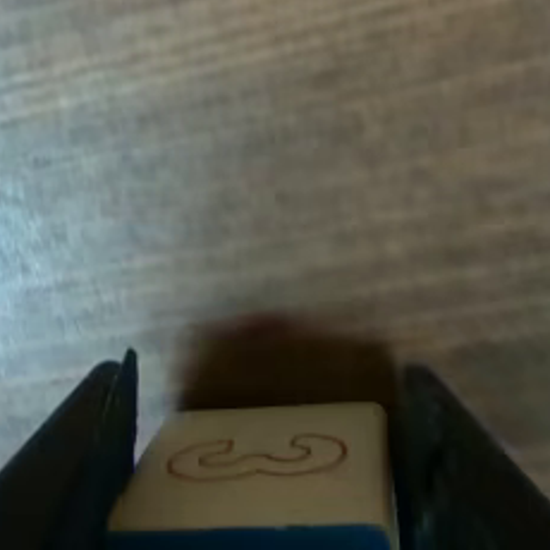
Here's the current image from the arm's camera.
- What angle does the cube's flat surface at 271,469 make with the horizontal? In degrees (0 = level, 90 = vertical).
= 90°
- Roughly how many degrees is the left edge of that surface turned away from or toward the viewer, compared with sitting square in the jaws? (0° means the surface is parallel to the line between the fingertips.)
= 5° away
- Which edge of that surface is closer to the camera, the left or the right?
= right
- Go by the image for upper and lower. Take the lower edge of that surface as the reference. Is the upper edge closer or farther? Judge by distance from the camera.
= farther
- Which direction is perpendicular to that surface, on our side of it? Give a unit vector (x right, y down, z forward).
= [-0.08, -0.98, -0.20]
